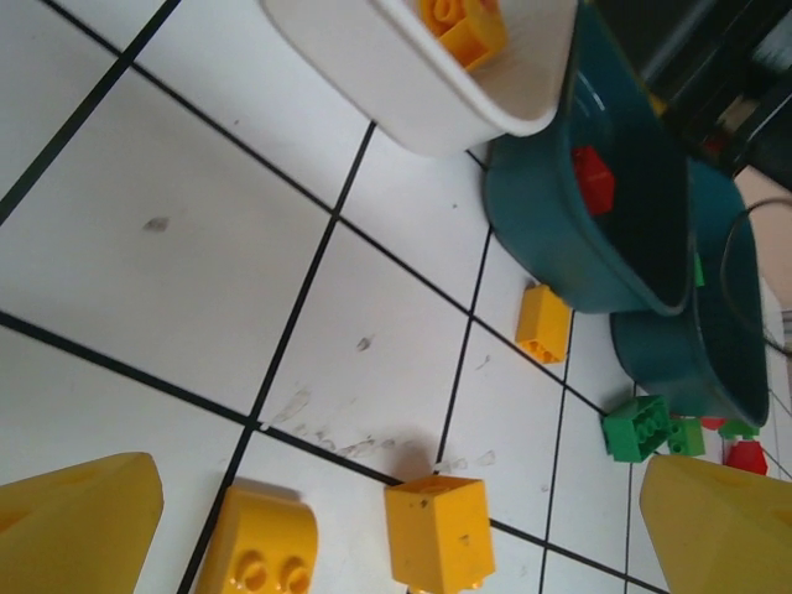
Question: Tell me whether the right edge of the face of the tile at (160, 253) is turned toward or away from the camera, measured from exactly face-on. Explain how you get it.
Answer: Normal (right, down, forward): x=0.65, y=-0.19, z=-0.73
Result: Away.

